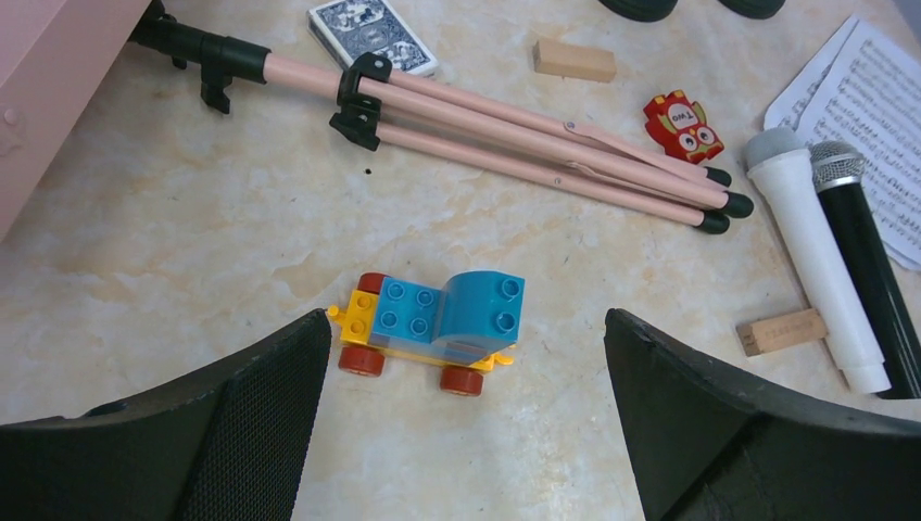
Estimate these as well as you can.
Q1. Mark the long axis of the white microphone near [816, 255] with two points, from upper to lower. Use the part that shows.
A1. [766, 131] and [872, 393]

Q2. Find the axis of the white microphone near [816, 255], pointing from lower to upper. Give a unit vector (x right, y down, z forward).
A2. (-0.24, -0.95, 0.20)

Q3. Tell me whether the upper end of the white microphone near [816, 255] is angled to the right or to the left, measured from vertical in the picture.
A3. to the left

